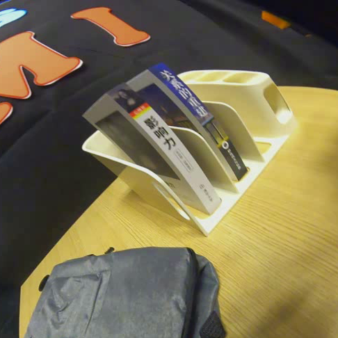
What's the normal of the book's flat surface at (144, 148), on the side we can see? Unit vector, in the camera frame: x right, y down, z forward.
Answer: x=-0.69, y=0.64, z=-0.34
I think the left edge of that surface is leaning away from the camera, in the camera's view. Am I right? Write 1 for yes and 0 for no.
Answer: 1
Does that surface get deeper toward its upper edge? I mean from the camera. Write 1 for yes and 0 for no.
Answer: 0
